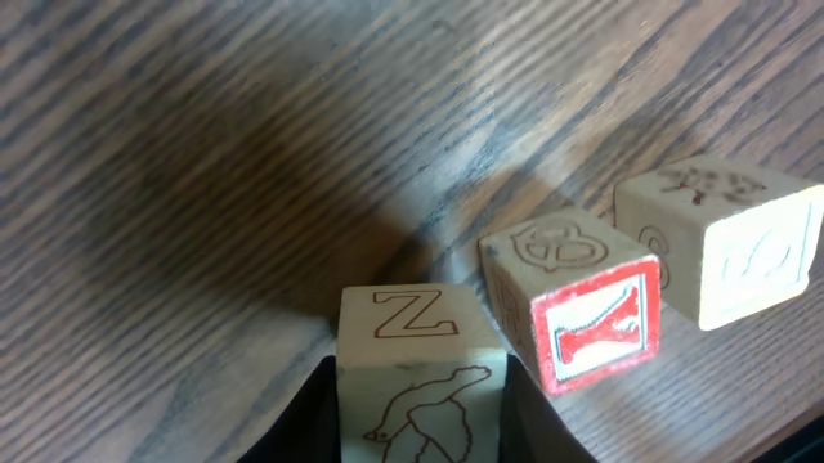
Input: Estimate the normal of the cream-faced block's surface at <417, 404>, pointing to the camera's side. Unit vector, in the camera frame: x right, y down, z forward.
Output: [0.08, 0.30, -0.95]
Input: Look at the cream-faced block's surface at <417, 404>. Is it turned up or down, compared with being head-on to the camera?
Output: down
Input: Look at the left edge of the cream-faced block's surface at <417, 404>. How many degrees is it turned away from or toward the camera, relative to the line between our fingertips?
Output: 5° toward the camera
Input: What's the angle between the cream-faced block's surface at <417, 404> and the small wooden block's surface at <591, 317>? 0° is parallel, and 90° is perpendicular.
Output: 8°
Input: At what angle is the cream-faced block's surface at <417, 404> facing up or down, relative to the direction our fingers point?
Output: 9° up
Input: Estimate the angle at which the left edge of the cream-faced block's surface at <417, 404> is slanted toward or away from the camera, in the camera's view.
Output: 7° toward the camera
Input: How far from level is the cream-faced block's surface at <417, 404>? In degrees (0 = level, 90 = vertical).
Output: 9°
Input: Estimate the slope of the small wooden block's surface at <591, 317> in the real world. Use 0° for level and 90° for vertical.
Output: 2°
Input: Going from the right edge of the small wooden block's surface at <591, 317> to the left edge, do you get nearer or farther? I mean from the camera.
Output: nearer
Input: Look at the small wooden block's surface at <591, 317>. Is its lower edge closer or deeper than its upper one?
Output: deeper
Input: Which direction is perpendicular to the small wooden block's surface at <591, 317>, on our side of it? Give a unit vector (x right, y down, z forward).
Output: [0.19, 0.37, -0.91]
